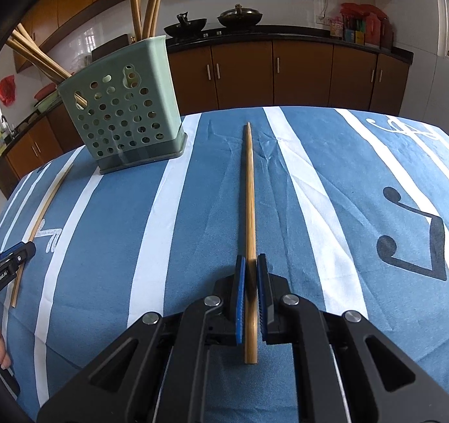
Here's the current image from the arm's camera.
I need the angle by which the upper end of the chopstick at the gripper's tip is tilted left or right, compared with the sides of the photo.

1 degree left.

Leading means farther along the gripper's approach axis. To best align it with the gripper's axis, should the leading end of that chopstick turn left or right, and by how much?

Turn it 1 degree right.

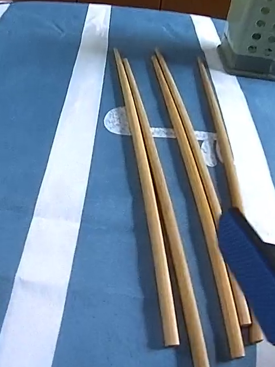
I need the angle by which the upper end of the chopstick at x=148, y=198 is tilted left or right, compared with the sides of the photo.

11 degrees left.

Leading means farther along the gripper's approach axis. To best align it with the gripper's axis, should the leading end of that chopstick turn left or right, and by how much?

Turn it 2 degrees right.

